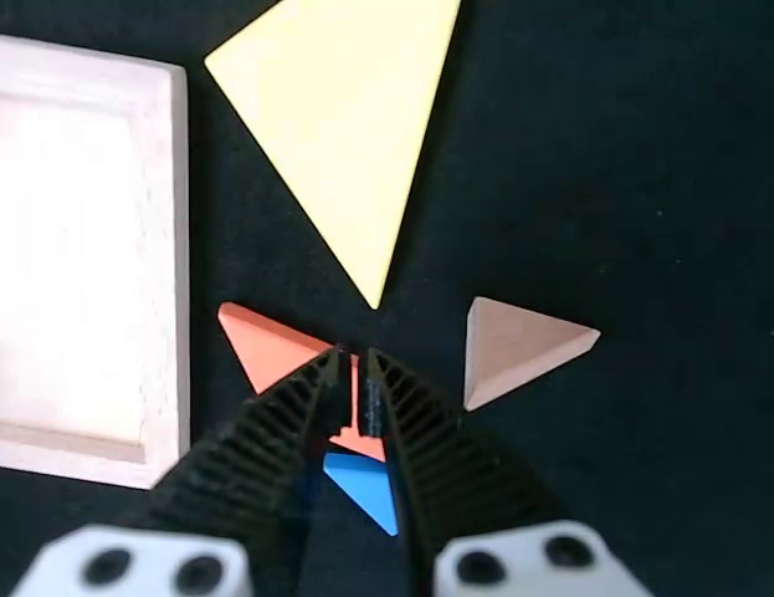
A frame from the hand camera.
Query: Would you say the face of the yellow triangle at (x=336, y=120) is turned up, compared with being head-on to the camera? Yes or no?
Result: No
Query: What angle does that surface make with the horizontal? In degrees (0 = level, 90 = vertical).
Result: 2 degrees
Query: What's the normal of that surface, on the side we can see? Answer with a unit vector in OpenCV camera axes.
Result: [-0.06, 0.45, -0.89]
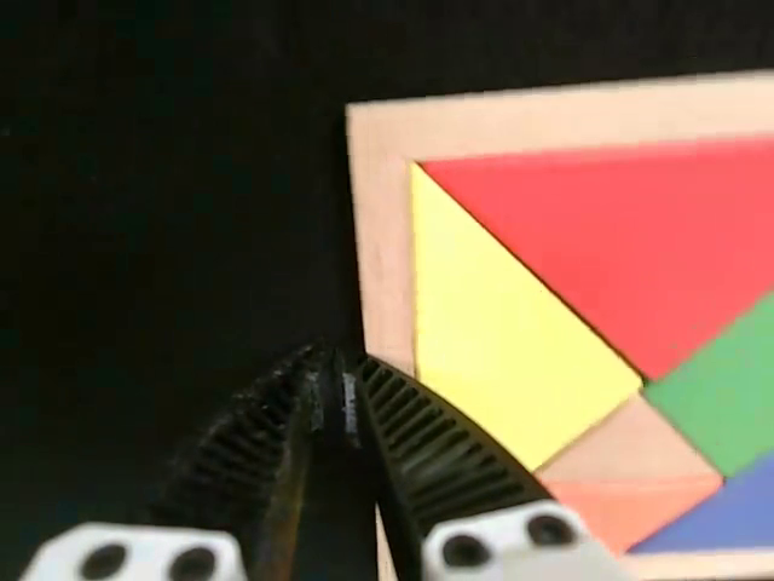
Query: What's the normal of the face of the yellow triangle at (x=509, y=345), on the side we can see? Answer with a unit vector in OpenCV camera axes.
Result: [0.07, 0.36, -0.93]
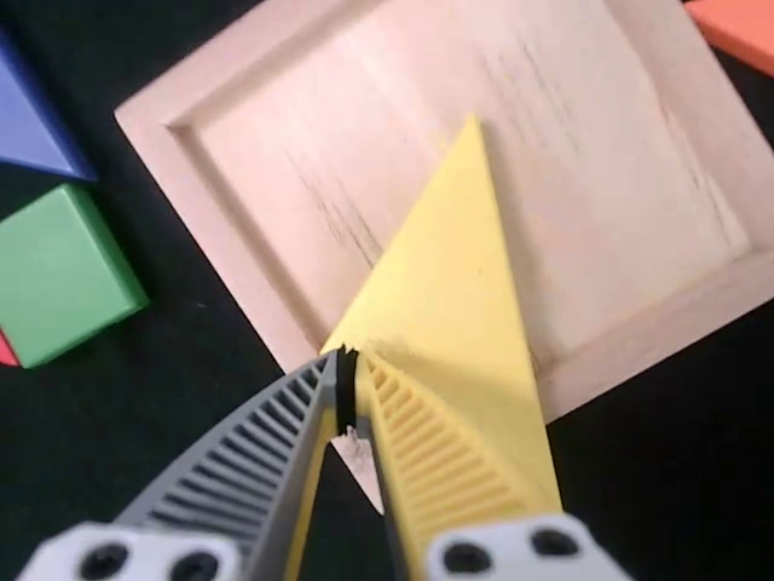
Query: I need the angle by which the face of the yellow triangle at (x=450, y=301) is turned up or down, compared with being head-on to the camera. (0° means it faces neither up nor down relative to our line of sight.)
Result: Up by 1 degree
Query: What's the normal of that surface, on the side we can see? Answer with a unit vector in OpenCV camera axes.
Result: [-0.16, -0.04, -0.99]
